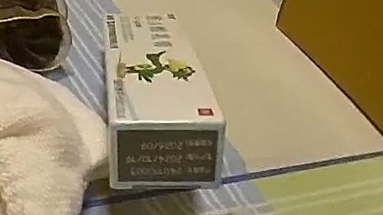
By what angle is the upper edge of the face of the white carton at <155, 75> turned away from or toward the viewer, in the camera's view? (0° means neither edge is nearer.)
Away from the viewer by 68°.
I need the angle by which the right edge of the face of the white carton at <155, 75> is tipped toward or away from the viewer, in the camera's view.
Away from the viewer by 2°.
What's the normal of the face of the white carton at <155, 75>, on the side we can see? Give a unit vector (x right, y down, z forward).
(0.05, -0.91, -0.42)
